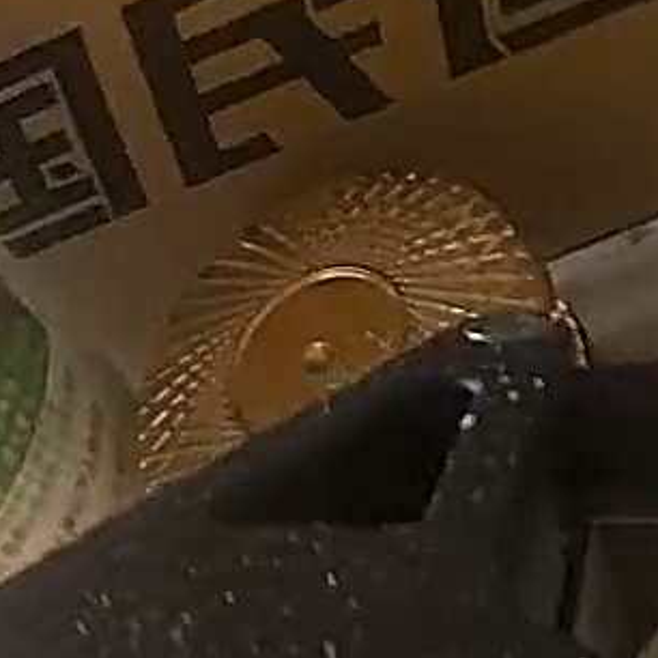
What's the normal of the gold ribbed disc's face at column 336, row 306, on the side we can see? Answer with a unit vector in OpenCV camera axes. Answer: x=-0.48, y=-0.56, z=-0.68
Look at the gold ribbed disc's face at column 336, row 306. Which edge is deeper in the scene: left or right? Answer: the left edge
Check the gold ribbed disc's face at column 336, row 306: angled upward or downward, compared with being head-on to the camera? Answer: upward
